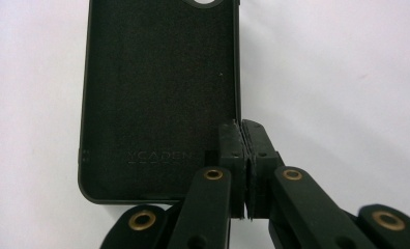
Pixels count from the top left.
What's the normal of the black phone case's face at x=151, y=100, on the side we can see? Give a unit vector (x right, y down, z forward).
x=-0.04, y=-0.10, z=-0.99
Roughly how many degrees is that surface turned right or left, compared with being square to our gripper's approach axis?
1 degree right
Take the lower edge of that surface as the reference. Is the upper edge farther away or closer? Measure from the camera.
farther away
